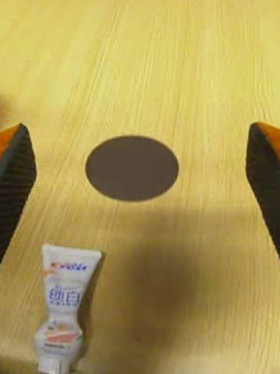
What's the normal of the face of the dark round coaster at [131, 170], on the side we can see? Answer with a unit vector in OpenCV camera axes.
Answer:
x=0.02, y=-0.46, z=-0.89
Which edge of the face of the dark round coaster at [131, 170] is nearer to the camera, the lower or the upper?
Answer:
lower
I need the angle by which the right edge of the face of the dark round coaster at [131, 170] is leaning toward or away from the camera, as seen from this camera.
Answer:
1° away
